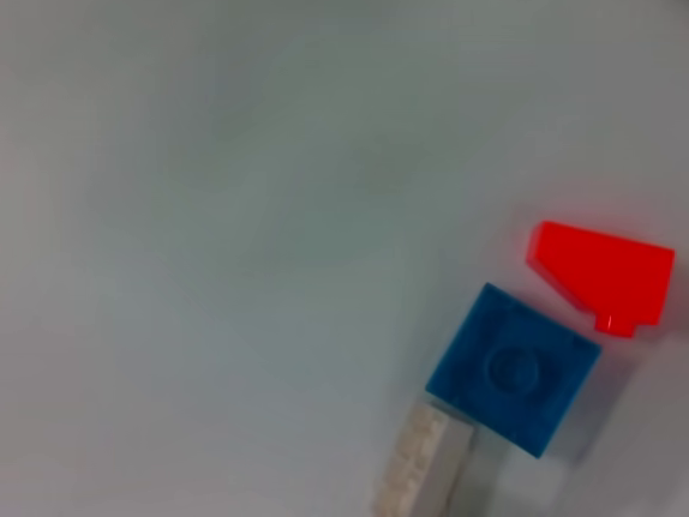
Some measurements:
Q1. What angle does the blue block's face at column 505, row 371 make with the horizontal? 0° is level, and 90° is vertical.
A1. 0°

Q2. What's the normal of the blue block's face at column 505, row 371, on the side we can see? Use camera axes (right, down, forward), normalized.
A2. [-0.08, -0.09, -0.99]

